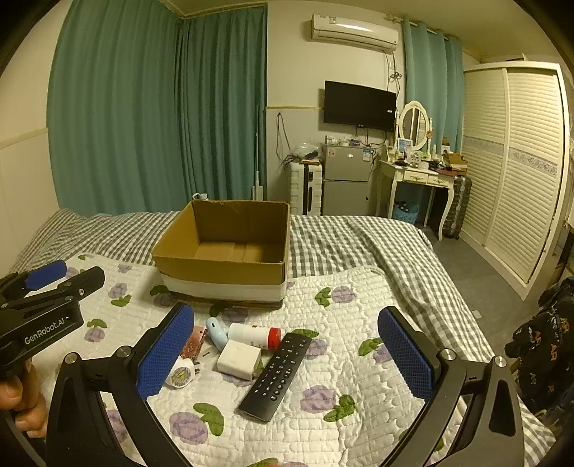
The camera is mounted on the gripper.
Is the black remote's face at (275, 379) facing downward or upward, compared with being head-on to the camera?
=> Up.
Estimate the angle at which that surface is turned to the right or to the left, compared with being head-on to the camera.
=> Left by 3°.
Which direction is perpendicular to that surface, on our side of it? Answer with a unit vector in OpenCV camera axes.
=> x=-0.01, y=-0.93, z=-0.38
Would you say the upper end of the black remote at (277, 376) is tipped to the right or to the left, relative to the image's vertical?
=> Right.
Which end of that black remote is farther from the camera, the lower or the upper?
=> Upper.
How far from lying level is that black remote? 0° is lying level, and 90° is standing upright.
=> 8°.
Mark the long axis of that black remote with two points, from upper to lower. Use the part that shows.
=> (301, 333) and (251, 417)
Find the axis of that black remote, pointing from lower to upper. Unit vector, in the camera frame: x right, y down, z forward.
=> x=0.40, y=-0.35, z=0.85
